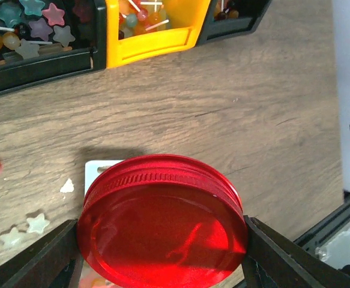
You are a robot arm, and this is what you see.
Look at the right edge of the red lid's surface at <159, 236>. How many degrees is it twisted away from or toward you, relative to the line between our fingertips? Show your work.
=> Normal (right, down, forward): x=0.04, y=0.42, z=-0.91
Line between the fingertips: x=1.00, y=-0.01, z=0.06
Result: 1 degree toward.
